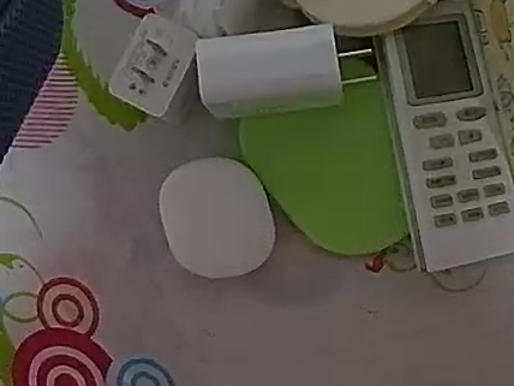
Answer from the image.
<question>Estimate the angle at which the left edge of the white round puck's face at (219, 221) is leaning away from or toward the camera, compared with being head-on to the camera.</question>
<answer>6 degrees away from the camera</answer>
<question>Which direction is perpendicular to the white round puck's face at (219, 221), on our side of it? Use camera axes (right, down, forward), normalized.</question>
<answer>x=-0.05, y=-0.02, z=-1.00</answer>
